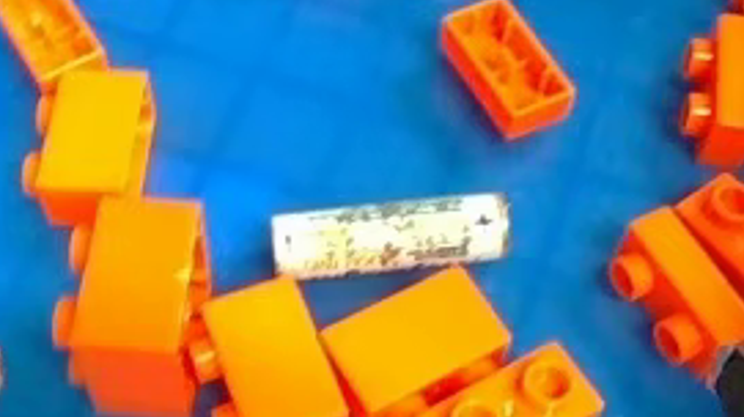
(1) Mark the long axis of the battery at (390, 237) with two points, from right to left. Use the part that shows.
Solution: (508, 223) and (274, 250)
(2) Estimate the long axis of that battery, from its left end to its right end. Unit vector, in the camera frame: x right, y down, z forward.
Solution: [0.99, -0.11, 0.06]
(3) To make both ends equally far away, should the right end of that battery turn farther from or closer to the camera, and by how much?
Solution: turn it 4 deg closer to the camera
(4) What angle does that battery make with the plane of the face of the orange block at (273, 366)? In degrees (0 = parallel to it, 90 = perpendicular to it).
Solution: 3 deg
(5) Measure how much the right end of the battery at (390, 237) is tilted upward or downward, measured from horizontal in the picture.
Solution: 7 deg upward
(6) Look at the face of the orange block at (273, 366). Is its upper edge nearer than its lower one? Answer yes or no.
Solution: no
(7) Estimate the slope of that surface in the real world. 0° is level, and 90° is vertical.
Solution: 2 deg
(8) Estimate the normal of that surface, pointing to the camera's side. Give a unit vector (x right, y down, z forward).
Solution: [0.05, -0.53, -0.85]
